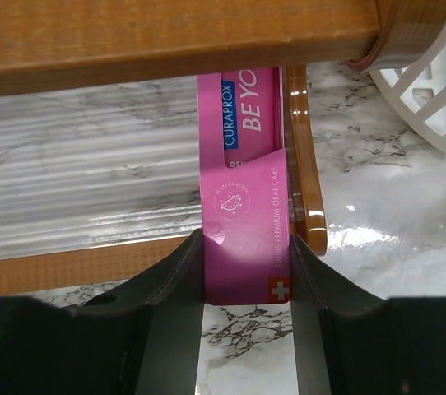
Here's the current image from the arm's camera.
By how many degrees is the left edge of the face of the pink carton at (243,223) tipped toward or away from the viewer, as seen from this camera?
Away from the viewer by 6 degrees
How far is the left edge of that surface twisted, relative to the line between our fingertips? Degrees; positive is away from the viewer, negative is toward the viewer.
2
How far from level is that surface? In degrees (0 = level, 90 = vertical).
5 degrees
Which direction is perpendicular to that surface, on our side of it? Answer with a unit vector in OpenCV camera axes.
[-0.16, -0.10, -0.98]
